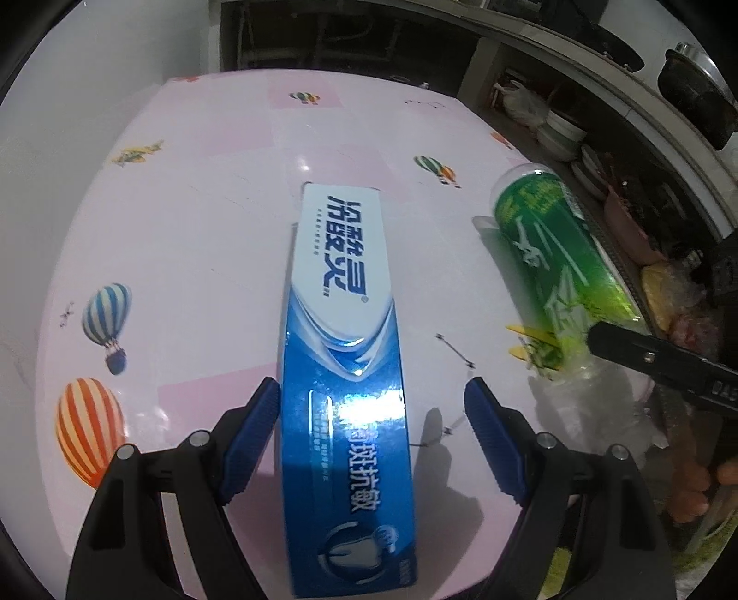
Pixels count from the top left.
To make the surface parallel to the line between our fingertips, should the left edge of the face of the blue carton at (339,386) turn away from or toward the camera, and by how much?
turn it away from the camera by 9°
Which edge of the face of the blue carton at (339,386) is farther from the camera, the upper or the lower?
the upper edge
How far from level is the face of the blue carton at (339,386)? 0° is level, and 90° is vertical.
1°
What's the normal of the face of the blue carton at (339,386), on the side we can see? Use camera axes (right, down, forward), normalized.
x=0.18, y=-0.51, z=-0.84
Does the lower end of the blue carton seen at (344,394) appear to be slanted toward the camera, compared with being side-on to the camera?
yep
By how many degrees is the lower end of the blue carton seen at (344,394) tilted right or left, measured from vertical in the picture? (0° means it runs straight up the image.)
right by 1°
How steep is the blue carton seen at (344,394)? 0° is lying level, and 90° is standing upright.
1°
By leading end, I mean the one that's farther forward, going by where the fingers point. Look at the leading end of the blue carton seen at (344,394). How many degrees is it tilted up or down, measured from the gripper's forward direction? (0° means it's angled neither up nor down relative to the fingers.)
up by 46°
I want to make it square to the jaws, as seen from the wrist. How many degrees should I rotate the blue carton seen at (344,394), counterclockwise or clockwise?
turn it clockwise by 3°
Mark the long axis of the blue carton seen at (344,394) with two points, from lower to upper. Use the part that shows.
(353,598) and (345,183)
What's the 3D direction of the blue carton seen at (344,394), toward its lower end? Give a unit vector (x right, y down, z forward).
x=0.04, y=0.86, z=-0.52
